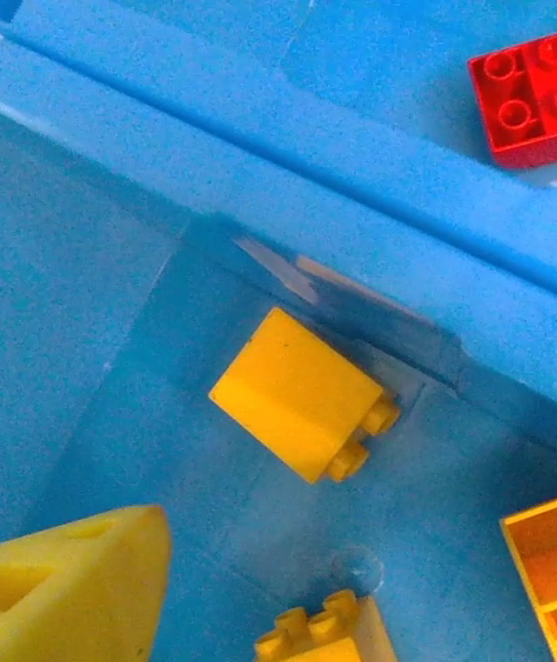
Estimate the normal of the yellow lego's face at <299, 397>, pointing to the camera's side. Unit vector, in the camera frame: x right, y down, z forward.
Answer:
x=-0.27, y=-0.18, z=-0.95
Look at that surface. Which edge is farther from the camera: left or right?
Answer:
Left
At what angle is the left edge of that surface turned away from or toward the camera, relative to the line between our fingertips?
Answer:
7 degrees away
